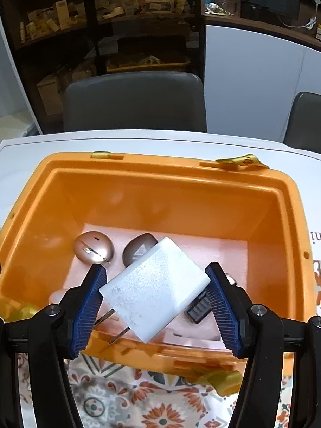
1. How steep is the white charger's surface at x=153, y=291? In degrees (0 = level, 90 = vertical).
7 degrees
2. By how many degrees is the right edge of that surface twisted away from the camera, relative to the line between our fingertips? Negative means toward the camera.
0
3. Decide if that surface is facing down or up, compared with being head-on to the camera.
Up
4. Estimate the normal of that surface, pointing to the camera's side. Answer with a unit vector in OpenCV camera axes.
x=0.03, y=-0.48, z=-0.88
